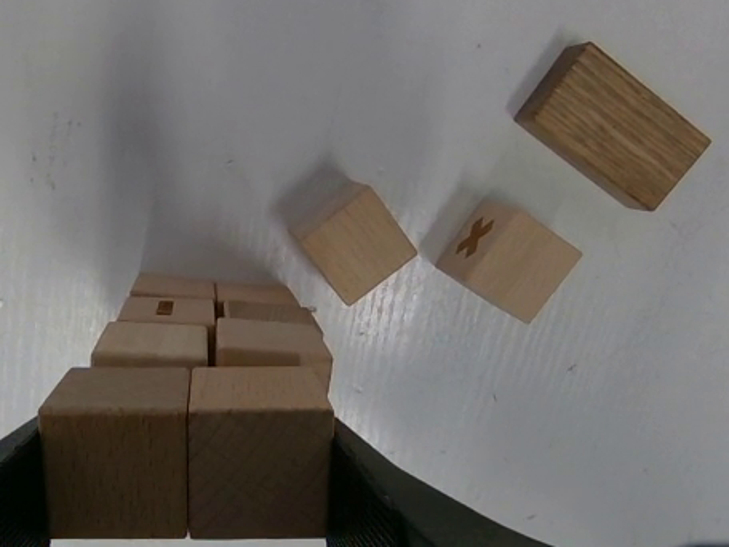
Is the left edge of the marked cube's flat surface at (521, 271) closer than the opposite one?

yes

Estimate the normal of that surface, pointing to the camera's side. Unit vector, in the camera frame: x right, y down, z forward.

[0.23, 0.21, -0.95]

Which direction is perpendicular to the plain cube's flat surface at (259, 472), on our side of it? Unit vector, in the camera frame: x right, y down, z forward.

[0.24, 0.14, -0.96]

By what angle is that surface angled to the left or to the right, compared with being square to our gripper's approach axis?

2° to the right

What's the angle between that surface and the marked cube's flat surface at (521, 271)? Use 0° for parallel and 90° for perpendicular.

4°

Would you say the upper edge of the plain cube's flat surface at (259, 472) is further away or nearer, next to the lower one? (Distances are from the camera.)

nearer

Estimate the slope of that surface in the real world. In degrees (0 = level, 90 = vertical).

4°

